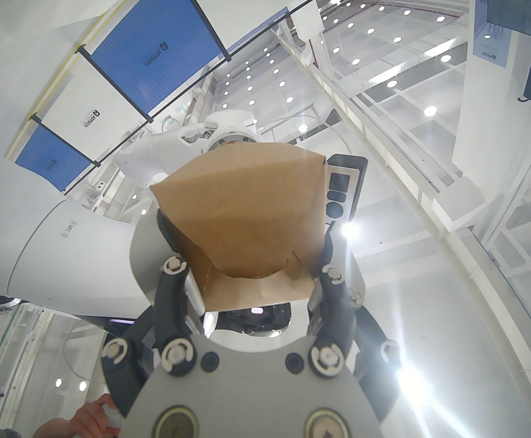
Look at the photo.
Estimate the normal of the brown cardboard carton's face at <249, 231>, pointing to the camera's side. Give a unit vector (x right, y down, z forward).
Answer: x=0.11, y=0.40, z=-0.91
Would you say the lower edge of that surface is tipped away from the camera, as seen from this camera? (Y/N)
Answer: Y
